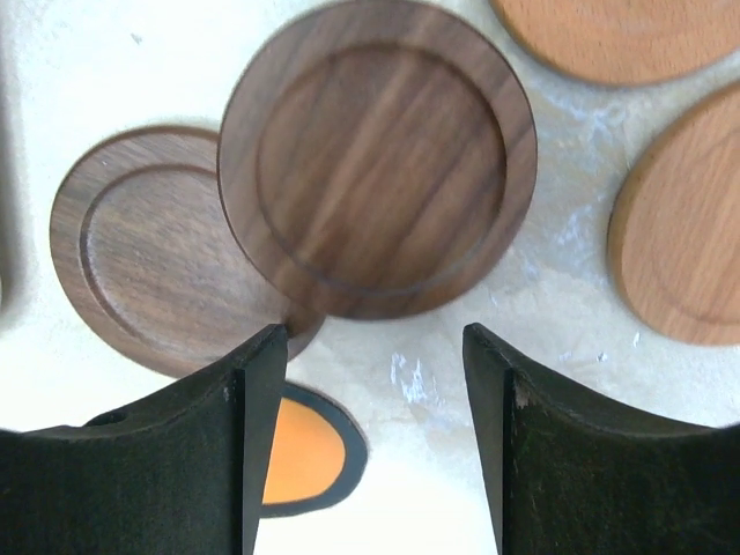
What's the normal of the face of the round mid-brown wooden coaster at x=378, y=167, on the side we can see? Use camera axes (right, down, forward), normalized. x=-0.03, y=0.42, z=-0.91
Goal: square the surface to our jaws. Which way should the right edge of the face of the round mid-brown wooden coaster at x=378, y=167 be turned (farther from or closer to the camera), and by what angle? Turn it 1° farther from the camera
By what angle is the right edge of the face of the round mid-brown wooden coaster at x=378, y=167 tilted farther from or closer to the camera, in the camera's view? 1° closer
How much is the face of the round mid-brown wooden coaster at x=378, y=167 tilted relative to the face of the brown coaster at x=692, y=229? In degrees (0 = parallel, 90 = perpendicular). 4°
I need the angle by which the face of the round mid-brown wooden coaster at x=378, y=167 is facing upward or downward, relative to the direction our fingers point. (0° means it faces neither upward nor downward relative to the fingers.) 26° up
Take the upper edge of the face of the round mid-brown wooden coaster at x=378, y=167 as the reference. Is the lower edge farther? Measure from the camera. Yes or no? Yes
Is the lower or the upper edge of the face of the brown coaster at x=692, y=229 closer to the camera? Upper
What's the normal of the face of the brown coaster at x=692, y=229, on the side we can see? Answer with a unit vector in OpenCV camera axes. x=0.04, y=0.44, z=-0.90
